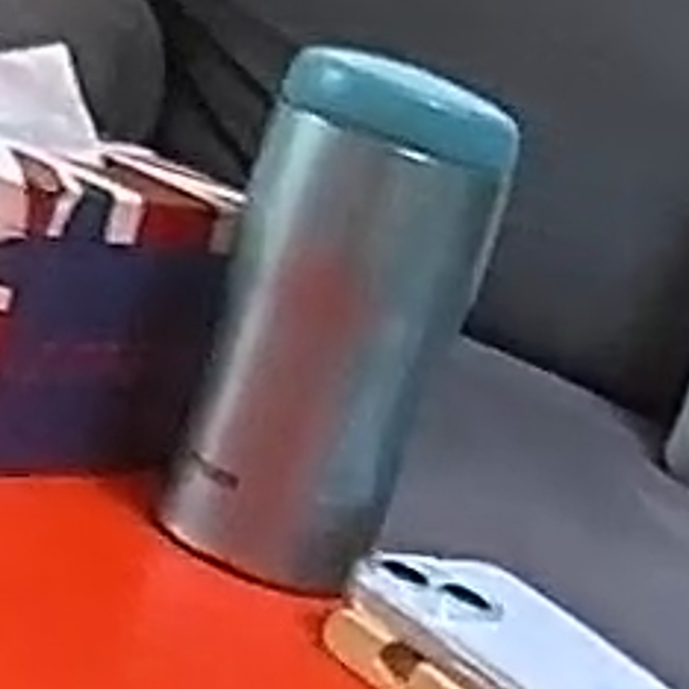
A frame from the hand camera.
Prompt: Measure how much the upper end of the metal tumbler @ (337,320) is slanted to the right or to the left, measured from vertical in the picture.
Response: 18 deg right

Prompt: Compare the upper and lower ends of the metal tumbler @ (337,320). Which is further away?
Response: lower

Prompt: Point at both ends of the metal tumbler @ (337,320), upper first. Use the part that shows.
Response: (419,69) and (251,575)

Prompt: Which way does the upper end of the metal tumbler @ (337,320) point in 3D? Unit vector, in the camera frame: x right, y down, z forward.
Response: x=0.33, y=-0.93, z=-0.19

